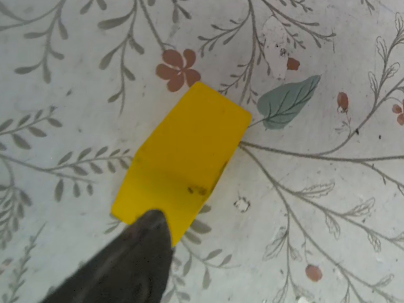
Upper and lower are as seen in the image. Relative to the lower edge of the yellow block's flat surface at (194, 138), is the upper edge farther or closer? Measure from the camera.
farther
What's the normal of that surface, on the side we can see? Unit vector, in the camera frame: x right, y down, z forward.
x=0.26, y=-0.53, z=-0.80
